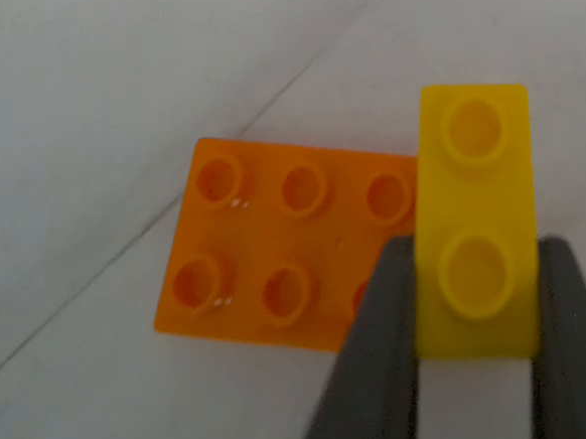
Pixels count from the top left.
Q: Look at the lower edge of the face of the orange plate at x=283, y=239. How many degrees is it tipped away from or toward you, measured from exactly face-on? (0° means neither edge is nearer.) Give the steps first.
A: Normal (right, down, forward): x=-0.27, y=0.02, z=-0.96
Result: 2 degrees away
